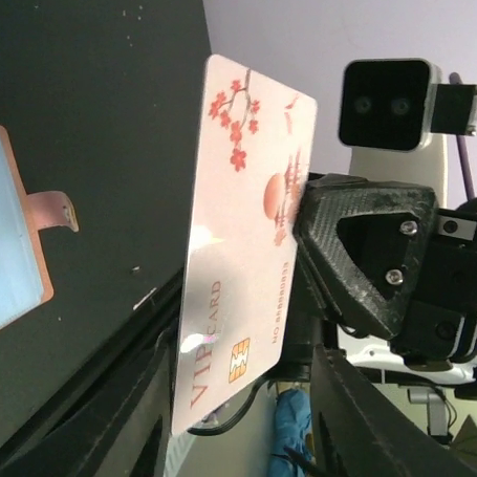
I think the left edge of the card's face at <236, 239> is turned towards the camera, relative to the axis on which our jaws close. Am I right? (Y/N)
Y

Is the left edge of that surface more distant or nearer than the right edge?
nearer

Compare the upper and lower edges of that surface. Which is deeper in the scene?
the lower edge

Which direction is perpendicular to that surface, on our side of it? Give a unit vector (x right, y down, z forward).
(0.82, 0.22, -0.53)

